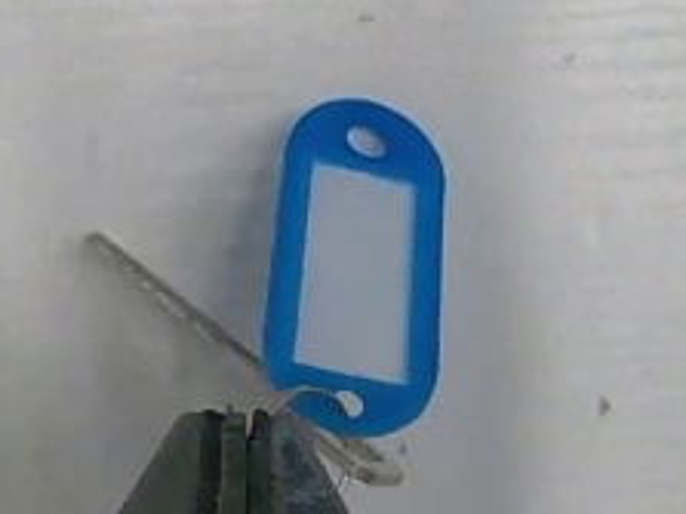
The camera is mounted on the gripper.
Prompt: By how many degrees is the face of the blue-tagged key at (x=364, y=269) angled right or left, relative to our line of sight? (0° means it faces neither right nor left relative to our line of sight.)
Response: Right by 11°

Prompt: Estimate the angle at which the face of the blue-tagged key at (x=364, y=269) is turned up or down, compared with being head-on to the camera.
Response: Up by 11°

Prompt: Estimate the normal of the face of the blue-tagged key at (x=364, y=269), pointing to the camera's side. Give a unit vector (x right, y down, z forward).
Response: [0.18, -0.19, -0.96]

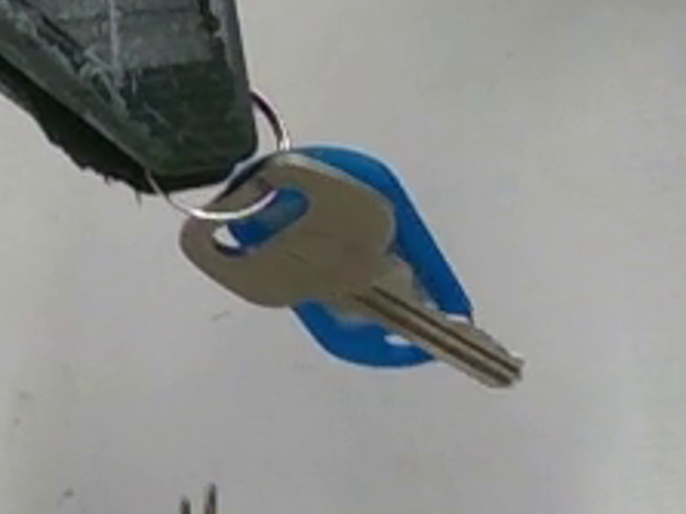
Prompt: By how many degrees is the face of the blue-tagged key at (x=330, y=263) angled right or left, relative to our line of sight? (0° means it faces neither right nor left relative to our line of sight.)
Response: Left by 2°

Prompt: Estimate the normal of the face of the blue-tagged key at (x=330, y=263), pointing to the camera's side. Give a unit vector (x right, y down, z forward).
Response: [-0.02, 0.70, -0.72]

